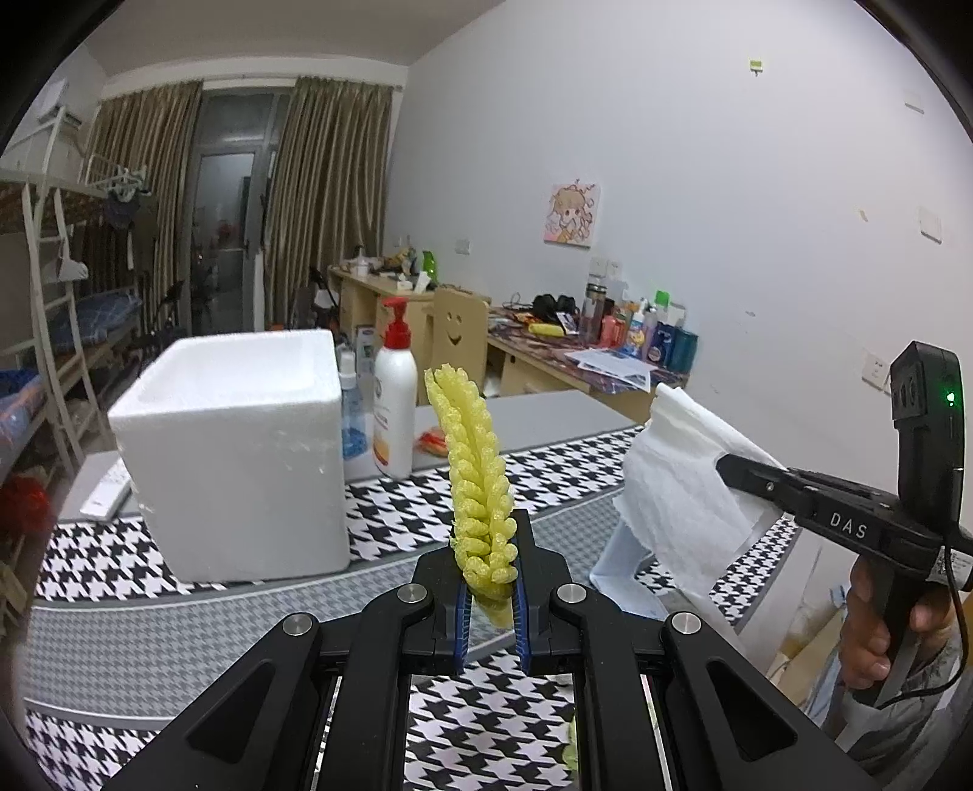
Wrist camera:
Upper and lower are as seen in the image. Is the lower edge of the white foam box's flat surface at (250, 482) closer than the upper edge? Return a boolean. False
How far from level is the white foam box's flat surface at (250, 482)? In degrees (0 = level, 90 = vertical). 90°.
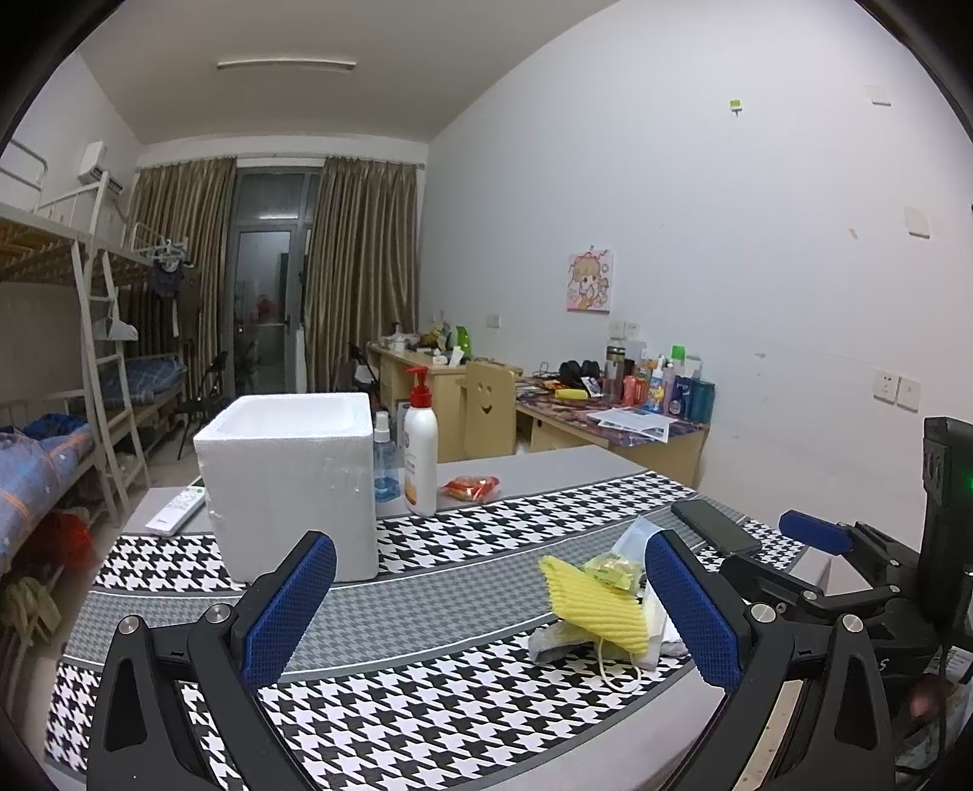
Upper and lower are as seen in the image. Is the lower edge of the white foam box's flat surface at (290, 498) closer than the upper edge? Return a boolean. False
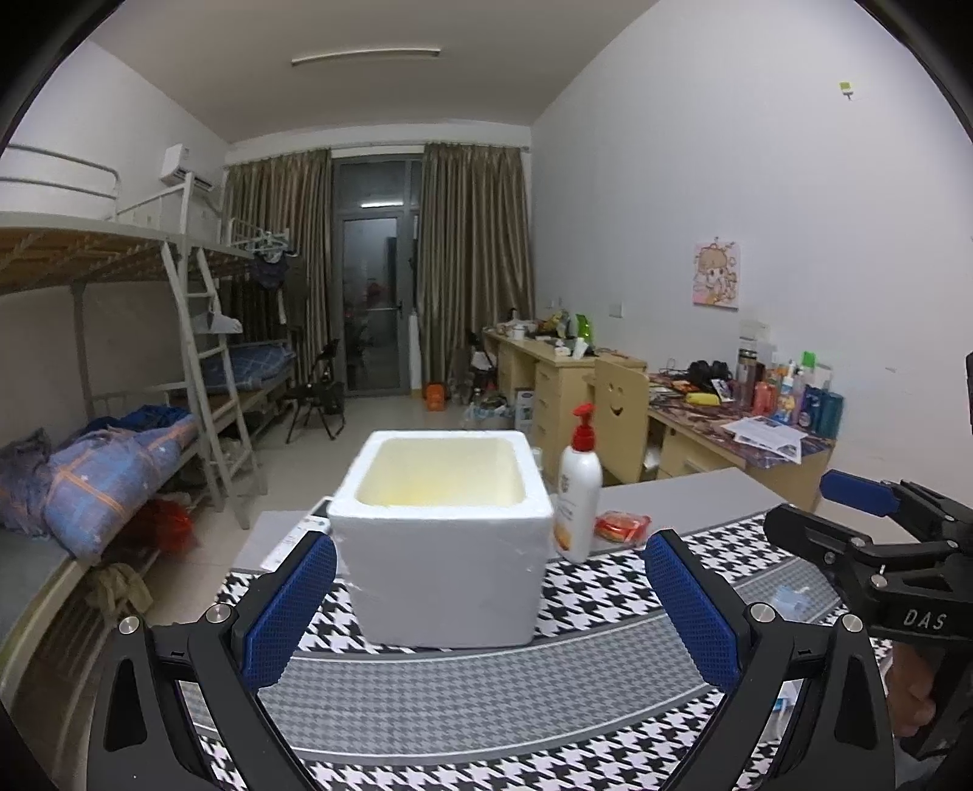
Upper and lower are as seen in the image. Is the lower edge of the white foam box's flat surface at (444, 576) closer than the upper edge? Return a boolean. False
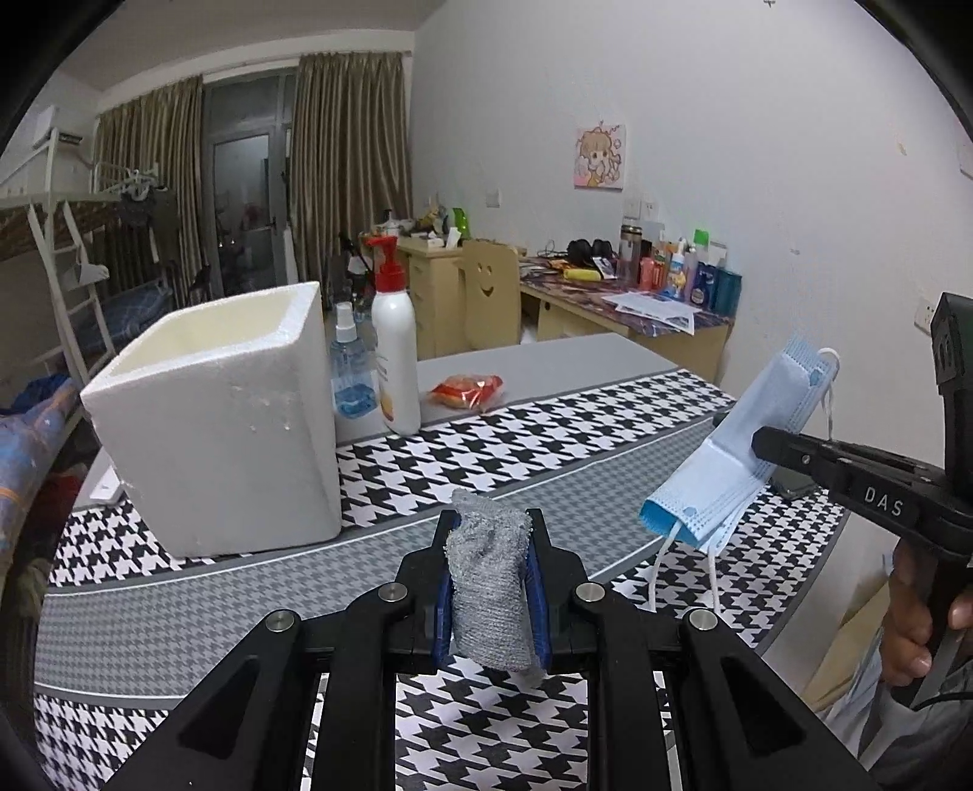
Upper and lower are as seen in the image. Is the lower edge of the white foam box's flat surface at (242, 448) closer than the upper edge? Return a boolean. False
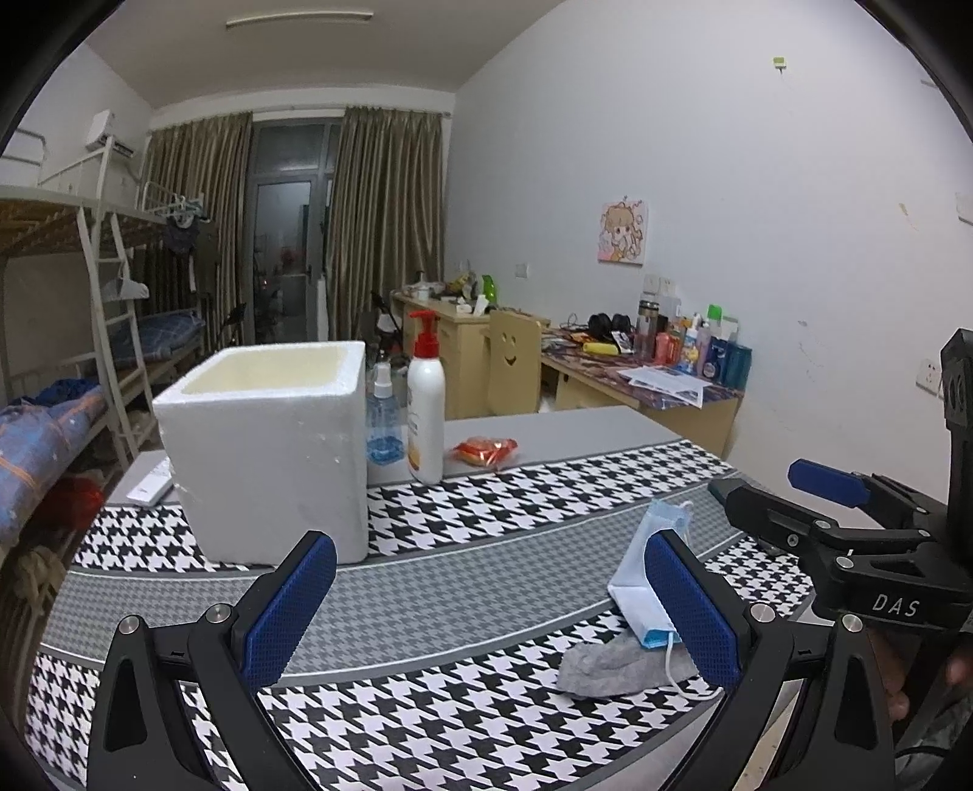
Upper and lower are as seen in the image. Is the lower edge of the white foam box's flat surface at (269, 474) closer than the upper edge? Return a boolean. False
